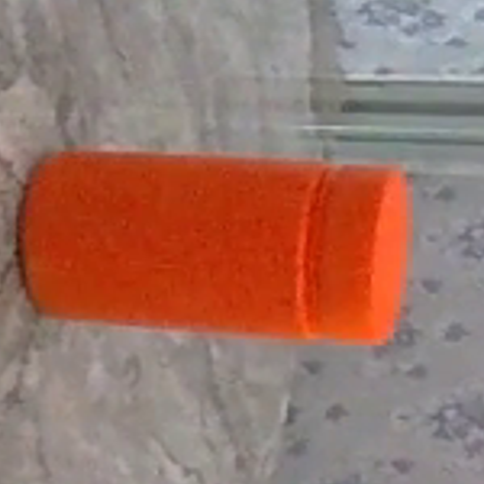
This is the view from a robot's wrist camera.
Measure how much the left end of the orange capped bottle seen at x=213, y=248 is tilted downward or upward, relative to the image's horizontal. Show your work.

Ends: left x=16, y=235; right x=409, y=261
Result: Upward by 4°

